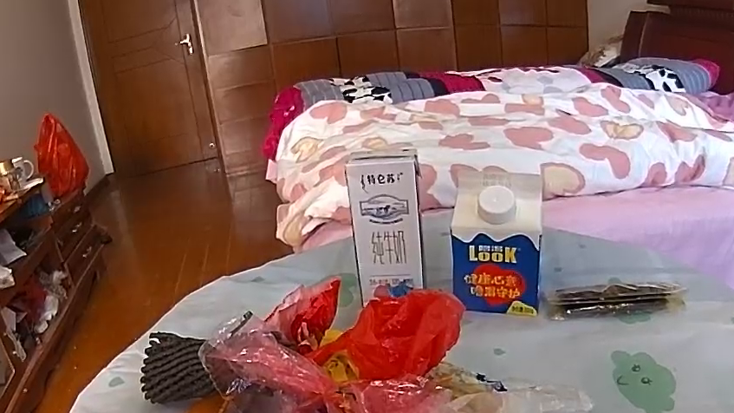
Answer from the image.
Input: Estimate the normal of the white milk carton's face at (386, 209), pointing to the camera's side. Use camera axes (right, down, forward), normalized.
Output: [-0.14, 0.35, -0.93]
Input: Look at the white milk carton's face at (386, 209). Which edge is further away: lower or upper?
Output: lower
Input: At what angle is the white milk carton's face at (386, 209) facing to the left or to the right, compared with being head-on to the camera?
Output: left by 7 degrees
